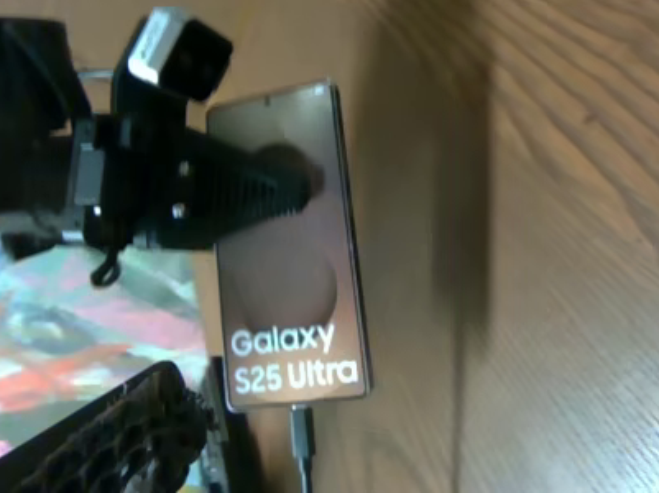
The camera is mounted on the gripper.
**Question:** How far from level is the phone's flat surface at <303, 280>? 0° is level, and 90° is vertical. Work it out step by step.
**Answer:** Normal (right, down, forward): (-0.49, 0.02, -0.87)
Up: (-0.89, -0.10, -0.45)
Result: 34 deg.

